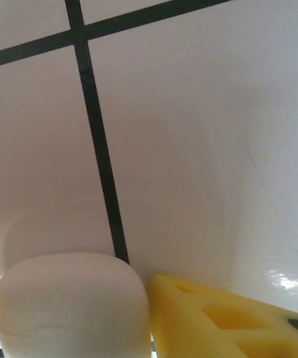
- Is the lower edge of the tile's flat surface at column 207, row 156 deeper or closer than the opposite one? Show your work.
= Normal (right, down, forward): (0.11, 0.21, -0.97)
Result: Deeper.
